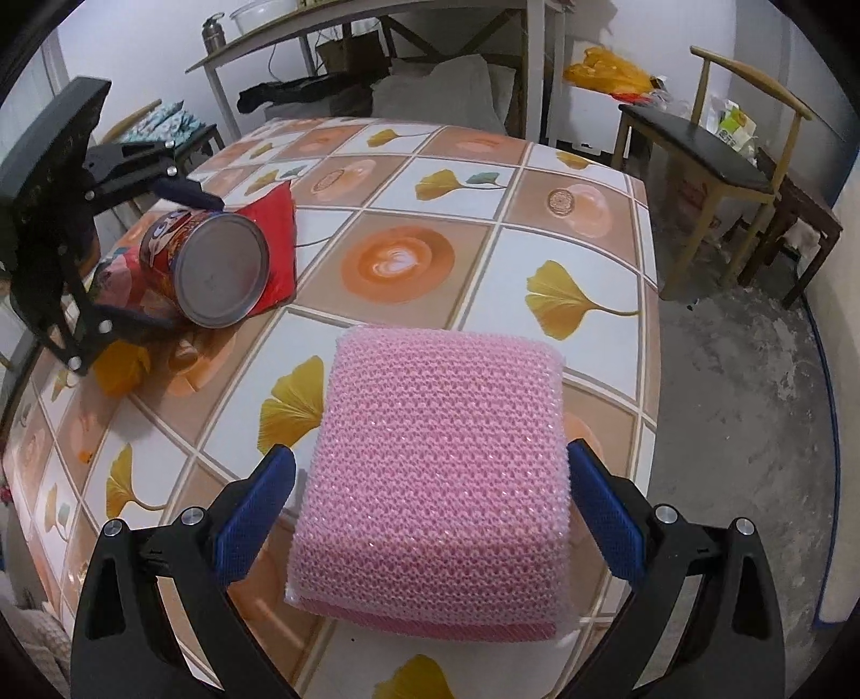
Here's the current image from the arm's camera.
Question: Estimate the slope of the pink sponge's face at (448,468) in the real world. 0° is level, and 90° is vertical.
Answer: 3°.

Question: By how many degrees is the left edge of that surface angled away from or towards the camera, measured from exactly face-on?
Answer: 3° away.

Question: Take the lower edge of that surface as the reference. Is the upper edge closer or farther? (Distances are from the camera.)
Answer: Farther.

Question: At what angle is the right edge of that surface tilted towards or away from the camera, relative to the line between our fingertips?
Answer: 6° towards.

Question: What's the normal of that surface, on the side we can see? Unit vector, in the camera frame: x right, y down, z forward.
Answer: (-0.10, -0.58, -0.81)

